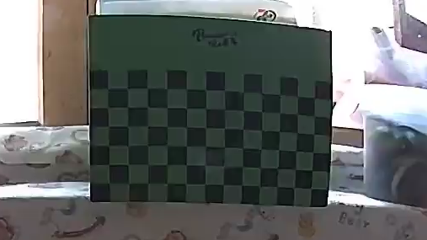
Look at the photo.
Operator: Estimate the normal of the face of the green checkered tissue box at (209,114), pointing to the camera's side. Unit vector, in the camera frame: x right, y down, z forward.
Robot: [0.18, 0.01, -0.98]
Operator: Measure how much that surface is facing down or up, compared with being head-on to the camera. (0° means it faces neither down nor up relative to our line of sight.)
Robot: 0 degrees
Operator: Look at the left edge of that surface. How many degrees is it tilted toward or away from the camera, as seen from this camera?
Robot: toward by 10 degrees
